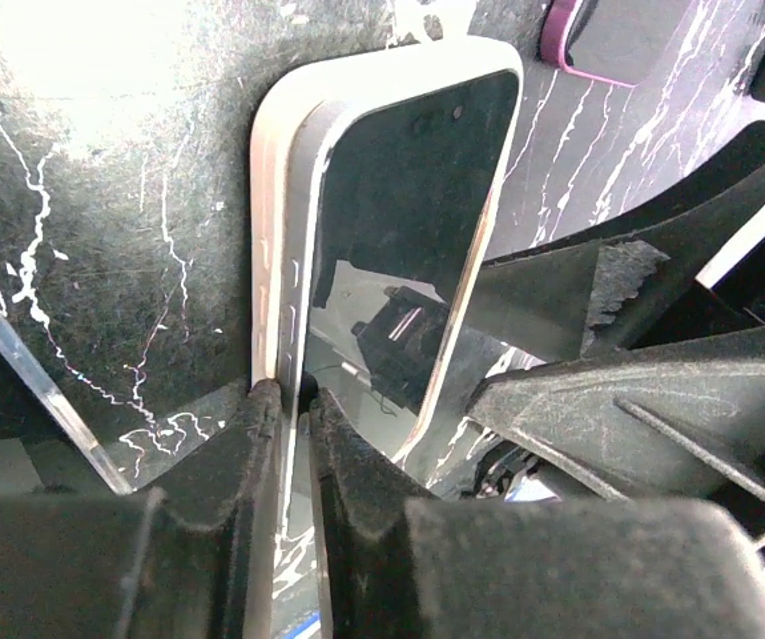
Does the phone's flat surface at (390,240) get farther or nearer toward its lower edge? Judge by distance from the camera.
Farther.
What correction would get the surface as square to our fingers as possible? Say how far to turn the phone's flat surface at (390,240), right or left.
Turn it 42 degrees left.
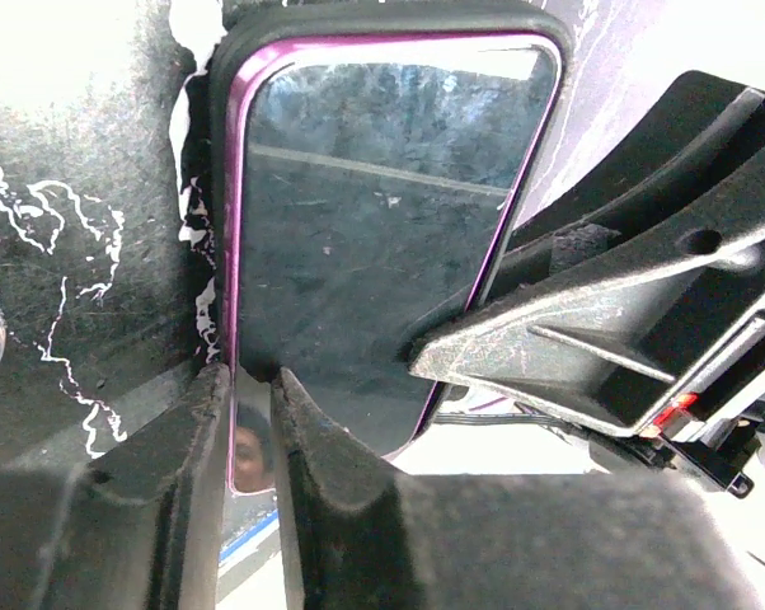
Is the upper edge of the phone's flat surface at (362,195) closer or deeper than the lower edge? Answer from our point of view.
Closer.
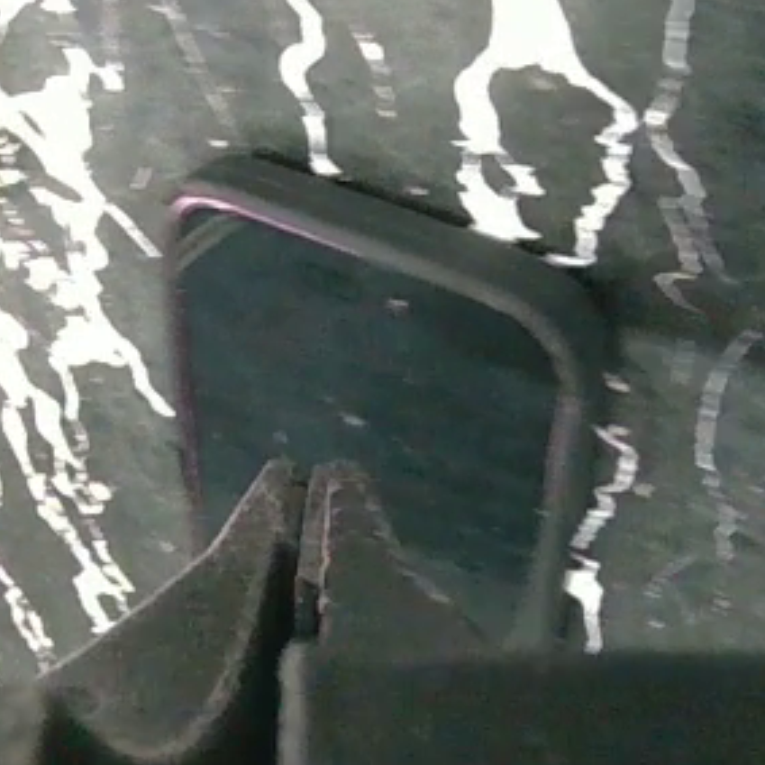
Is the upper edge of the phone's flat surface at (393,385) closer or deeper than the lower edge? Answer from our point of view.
Closer.
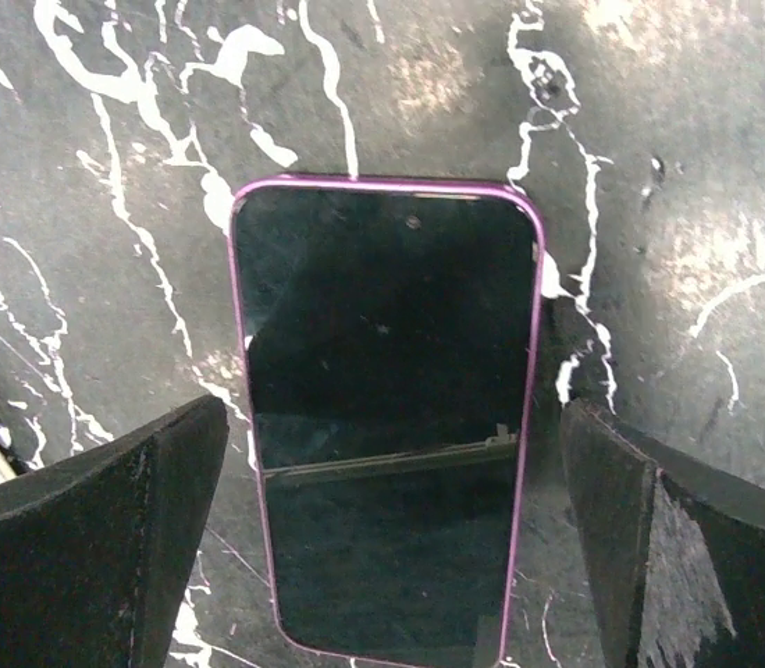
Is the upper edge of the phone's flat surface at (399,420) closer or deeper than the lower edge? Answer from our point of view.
Closer.
